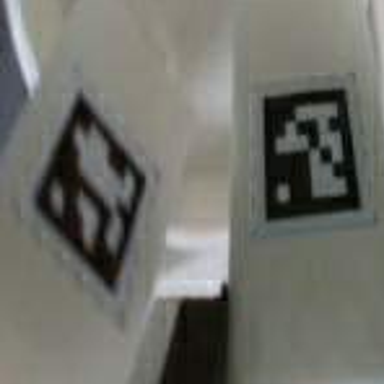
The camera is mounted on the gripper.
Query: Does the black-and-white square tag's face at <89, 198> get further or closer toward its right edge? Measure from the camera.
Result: further
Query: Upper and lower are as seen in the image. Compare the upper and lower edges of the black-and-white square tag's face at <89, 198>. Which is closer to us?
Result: lower
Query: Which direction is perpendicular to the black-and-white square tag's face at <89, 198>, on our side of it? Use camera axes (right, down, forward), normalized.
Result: x=0.72, y=-0.27, z=-0.64
